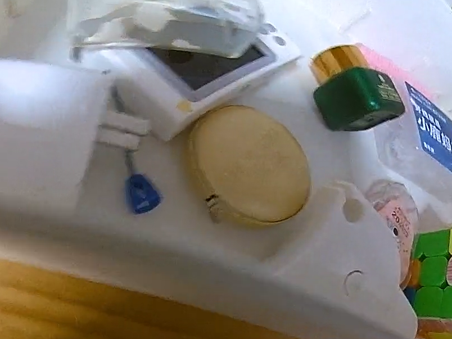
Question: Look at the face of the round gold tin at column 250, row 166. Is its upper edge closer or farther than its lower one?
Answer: farther

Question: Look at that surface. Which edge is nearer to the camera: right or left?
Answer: left

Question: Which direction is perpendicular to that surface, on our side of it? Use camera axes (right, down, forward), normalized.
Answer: x=0.39, y=-0.35, z=-0.85

